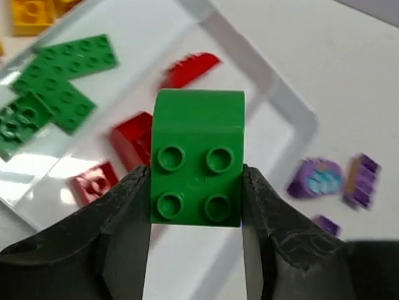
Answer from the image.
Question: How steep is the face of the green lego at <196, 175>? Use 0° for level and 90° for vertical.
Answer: 33°.

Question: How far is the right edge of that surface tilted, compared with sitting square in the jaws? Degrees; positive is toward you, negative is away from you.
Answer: 1

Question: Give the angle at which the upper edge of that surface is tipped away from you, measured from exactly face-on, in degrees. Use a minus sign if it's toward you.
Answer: -8

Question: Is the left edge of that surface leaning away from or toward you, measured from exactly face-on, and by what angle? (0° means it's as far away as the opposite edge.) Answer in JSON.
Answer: {"direction": "away", "degrees": 3}

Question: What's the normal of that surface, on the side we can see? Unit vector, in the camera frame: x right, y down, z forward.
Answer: x=-0.05, y=0.08, z=-1.00

